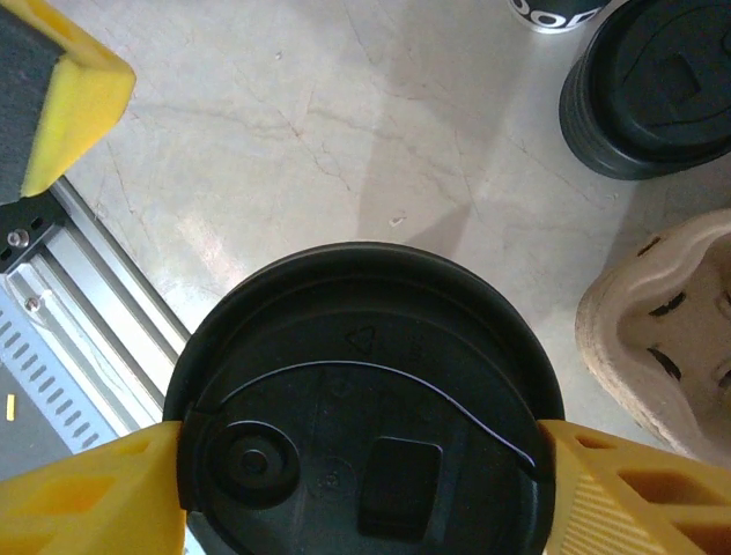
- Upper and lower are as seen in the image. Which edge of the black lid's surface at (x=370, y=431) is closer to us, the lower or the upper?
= upper
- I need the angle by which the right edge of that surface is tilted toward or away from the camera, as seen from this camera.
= 0 degrees
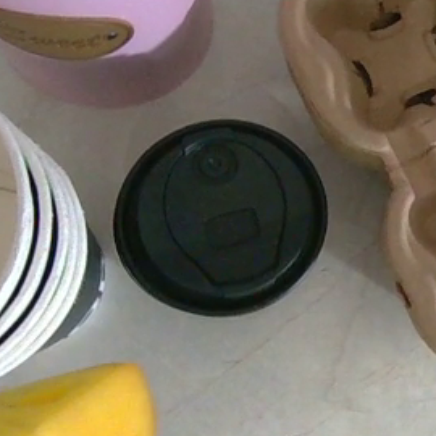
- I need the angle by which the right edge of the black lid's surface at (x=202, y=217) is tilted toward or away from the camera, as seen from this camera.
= 0 degrees
